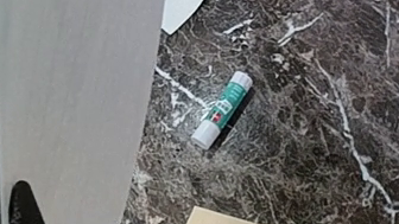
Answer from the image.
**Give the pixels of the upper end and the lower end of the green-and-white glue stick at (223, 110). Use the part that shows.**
(246, 74) and (198, 145)

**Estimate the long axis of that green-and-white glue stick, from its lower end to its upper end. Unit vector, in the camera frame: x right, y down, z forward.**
(0.57, -0.78, 0.25)

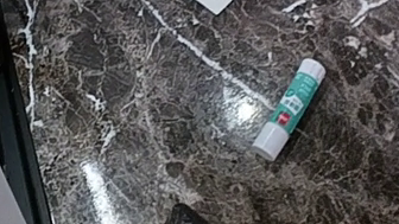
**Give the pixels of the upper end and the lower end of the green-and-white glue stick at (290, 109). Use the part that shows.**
(317, 61) and (260, 155)

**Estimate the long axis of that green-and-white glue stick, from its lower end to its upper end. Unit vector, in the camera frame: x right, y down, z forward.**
(0.59, -0.78, 0.20)

